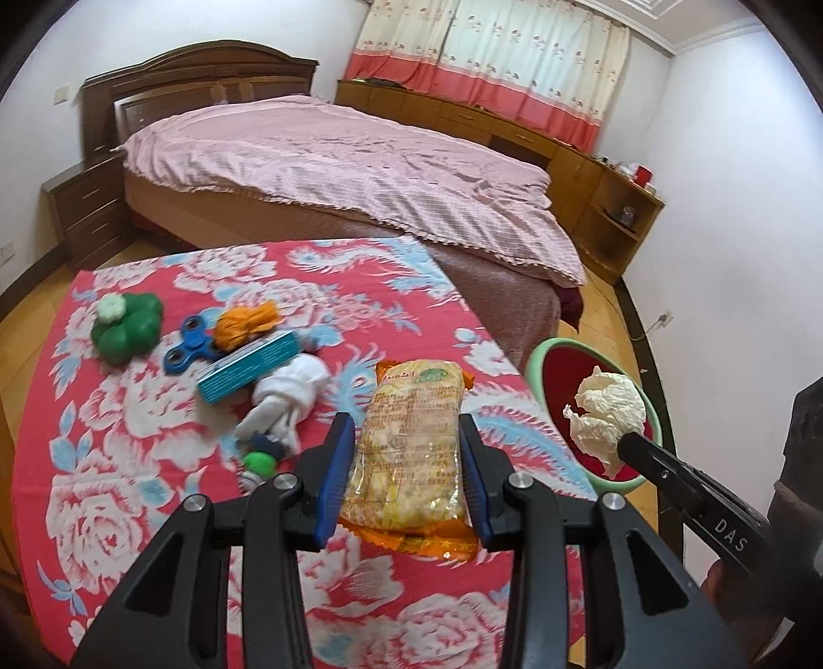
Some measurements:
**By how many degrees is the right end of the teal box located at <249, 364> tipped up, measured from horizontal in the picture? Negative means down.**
30

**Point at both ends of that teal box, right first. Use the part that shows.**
<300, 335> and <199, 394>

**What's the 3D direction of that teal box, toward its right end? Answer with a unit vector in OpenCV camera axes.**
(0.68, -0.44, 0.58)

